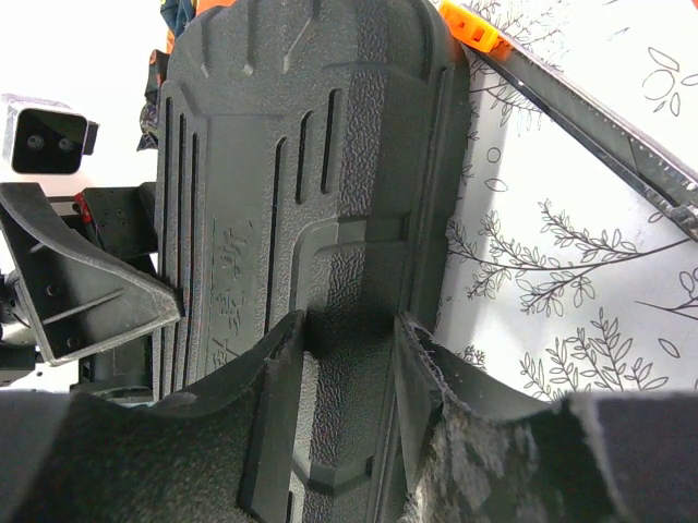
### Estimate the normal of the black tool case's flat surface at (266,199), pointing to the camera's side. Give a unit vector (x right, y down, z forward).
x=-0.73, y=0.06, z=-0.68

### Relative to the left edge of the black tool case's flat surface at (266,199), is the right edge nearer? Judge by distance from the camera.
Yes

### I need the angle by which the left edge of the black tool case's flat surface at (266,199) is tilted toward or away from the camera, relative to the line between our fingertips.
46 deg away

